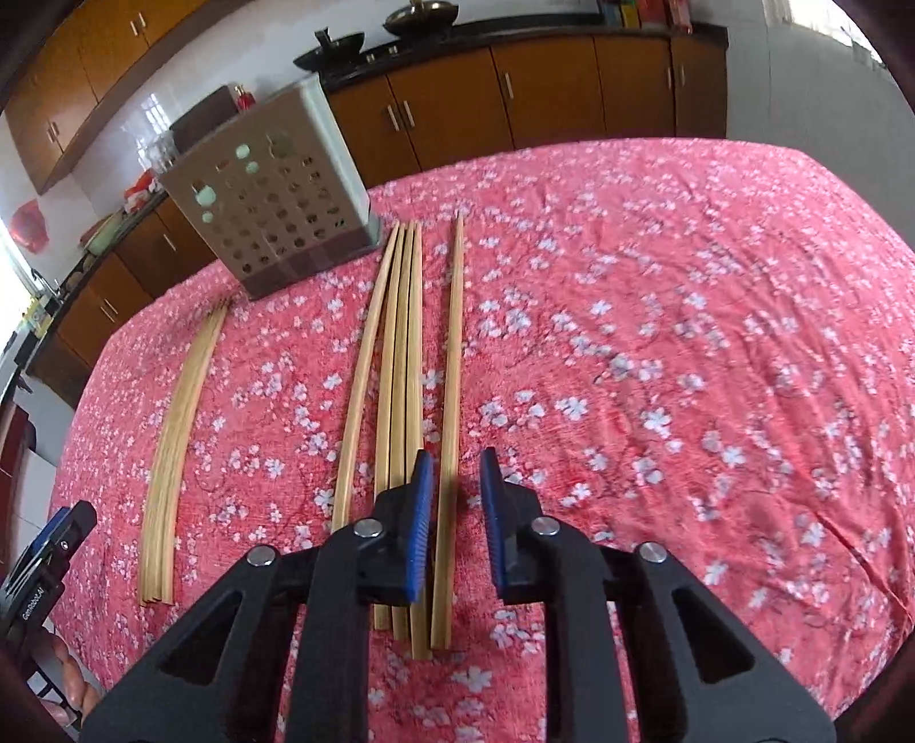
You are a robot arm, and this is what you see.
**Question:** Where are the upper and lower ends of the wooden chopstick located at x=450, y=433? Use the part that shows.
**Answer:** x=460, y=214 and x=441, y=649

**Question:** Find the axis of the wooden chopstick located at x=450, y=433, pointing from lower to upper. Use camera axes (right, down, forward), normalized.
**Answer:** x=0.03, y=-0.82, z=0.58

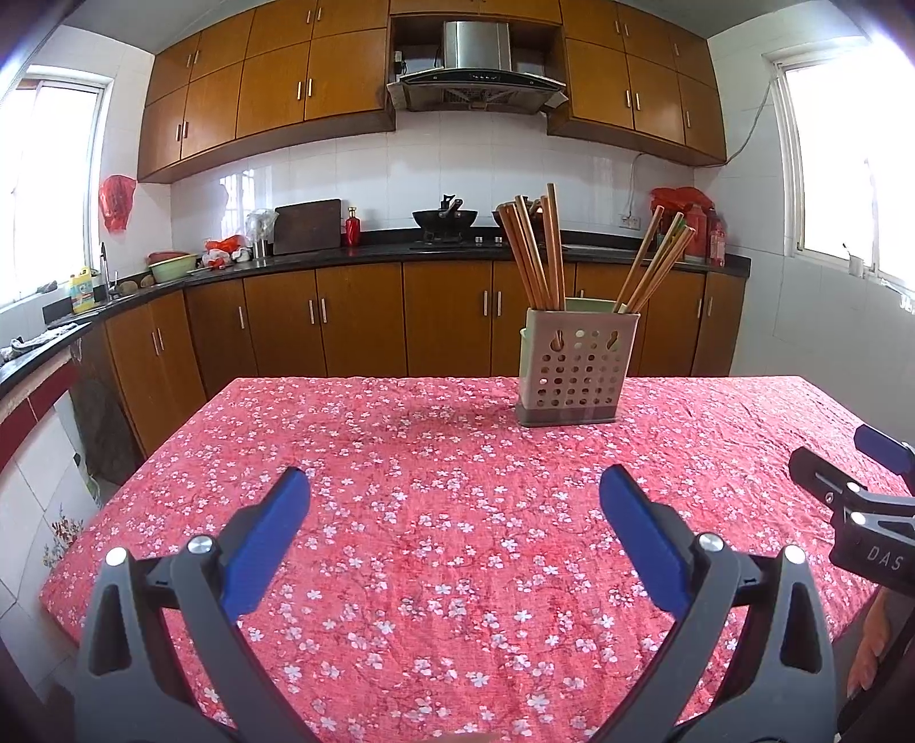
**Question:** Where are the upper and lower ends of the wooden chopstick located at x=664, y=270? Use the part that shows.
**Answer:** x=691, y=226 and x=634, y=313

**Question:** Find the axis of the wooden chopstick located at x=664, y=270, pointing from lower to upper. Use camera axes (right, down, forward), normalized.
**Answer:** x=0.34, y=-0.69, z=-0.64

